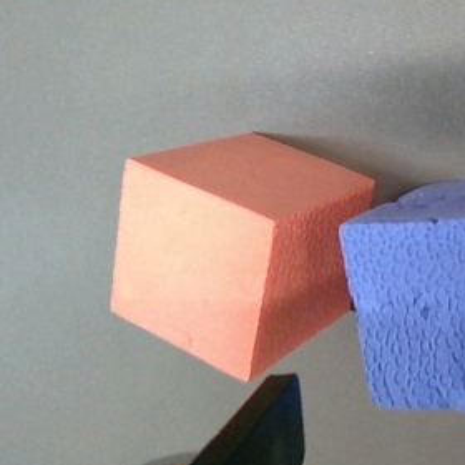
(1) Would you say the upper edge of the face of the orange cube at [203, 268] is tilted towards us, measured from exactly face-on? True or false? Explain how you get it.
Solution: Normal (right, down, forward): [-0.67, 0.24, -0.70]
Result: true
